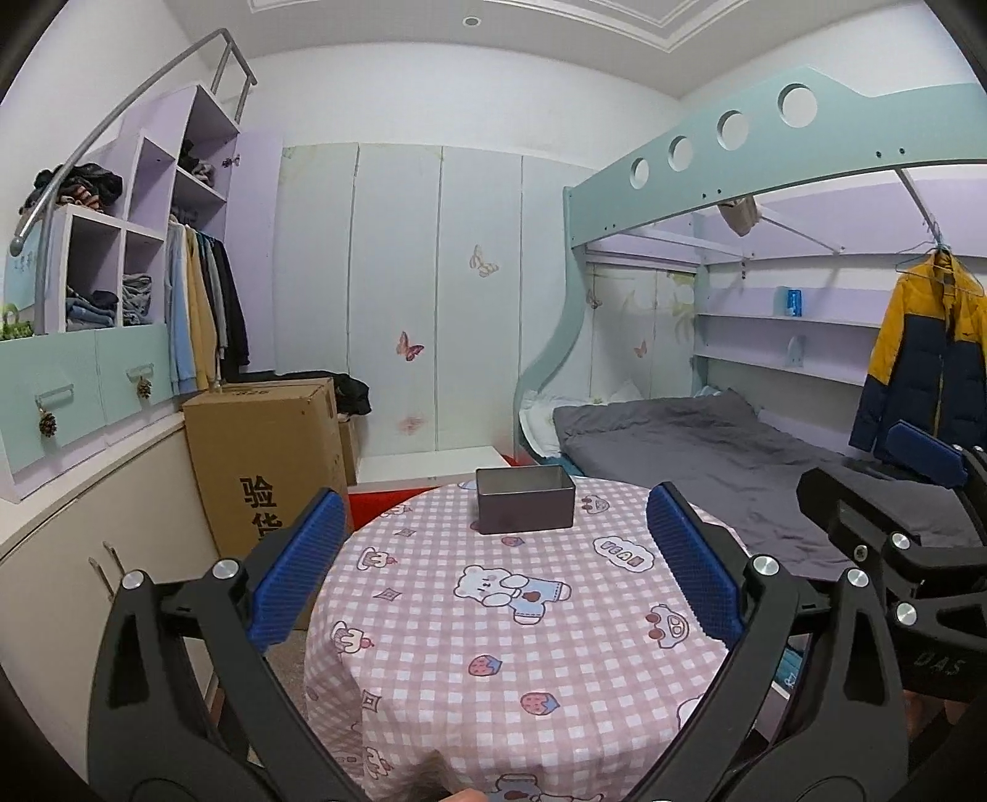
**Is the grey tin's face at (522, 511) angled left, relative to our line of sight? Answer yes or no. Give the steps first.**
Normal (right, down, forward): [0.08, 0.21, -0.97]
Result: No

